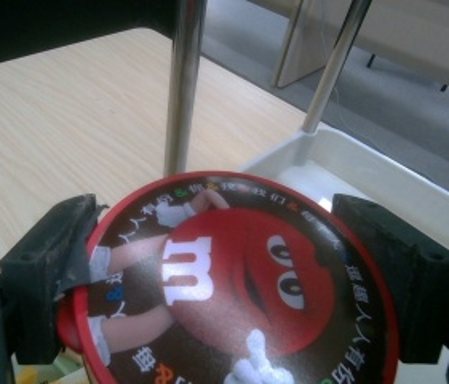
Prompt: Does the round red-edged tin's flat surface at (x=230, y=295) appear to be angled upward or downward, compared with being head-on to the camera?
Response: up

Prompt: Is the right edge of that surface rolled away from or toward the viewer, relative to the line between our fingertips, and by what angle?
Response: away by 4°

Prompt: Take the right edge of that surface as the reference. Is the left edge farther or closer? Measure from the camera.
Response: closer

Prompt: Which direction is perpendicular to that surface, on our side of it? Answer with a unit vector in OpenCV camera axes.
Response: (0.17, -0.63, -0.76)

